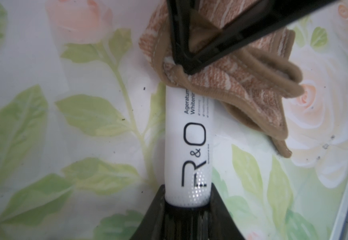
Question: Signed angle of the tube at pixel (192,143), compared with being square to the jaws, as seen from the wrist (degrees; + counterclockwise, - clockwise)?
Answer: -1

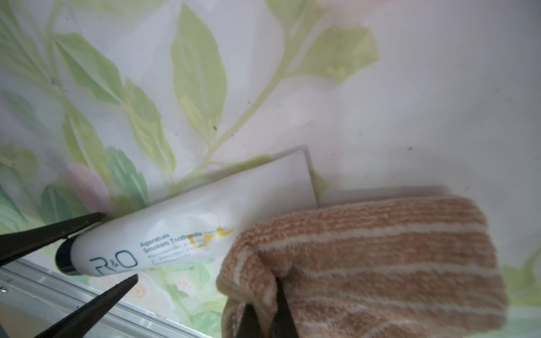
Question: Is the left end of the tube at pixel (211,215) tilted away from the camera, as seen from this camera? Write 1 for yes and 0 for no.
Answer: 1

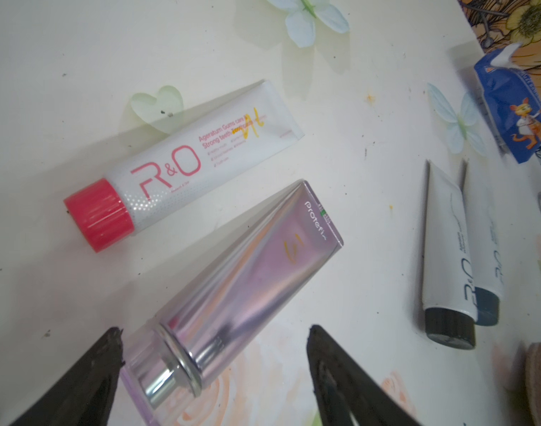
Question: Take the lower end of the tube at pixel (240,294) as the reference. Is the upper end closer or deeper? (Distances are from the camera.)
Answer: deeper

